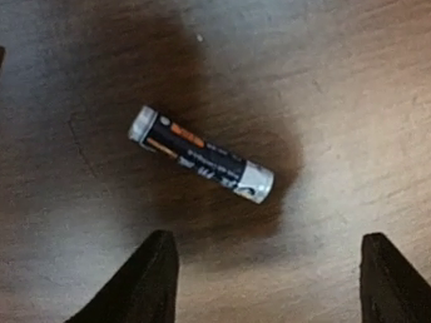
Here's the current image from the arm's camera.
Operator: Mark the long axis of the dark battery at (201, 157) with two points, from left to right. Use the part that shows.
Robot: (134, 121) and (270, 190)
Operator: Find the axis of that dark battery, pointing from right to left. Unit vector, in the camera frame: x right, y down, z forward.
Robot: (-0.88, -0.45, -0.19)
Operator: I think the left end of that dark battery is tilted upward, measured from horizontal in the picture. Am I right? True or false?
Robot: true
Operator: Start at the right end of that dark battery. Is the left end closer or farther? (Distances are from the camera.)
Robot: closer
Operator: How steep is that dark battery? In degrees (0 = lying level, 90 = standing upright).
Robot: 0°
